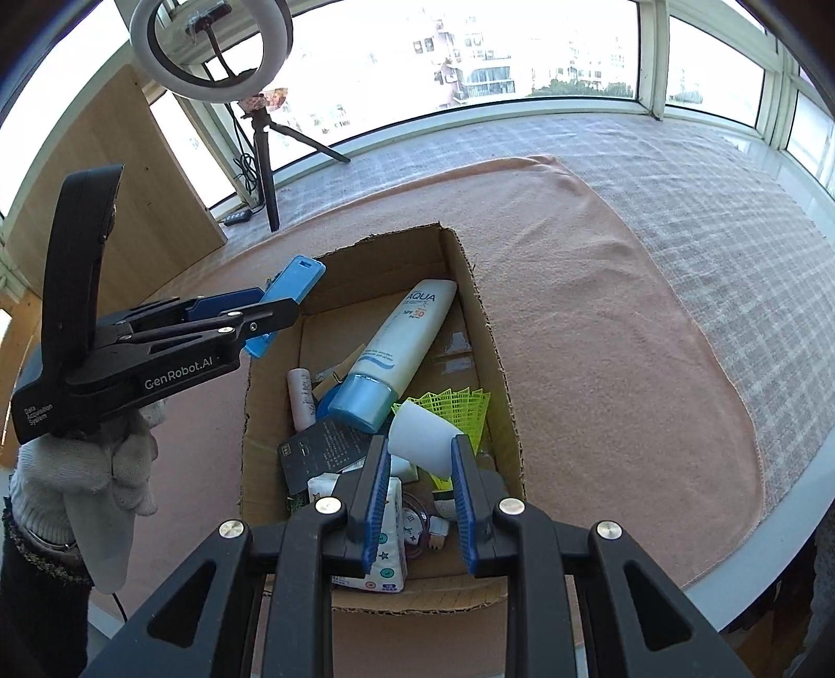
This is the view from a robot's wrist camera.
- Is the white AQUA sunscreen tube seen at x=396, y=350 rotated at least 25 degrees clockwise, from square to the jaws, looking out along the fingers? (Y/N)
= Y
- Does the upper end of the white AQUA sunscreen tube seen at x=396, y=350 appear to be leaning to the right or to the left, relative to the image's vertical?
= To the right.
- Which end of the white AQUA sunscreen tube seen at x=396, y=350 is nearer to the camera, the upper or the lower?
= The lower end.
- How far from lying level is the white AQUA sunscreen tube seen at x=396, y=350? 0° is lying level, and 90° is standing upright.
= 9 degrees.
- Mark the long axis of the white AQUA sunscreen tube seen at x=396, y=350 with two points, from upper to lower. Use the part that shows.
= x=444, y=274 and x=350, y=427
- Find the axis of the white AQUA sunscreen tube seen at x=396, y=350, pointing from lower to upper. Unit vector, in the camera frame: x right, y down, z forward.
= x=0.43, y=-0.73, z=0.53
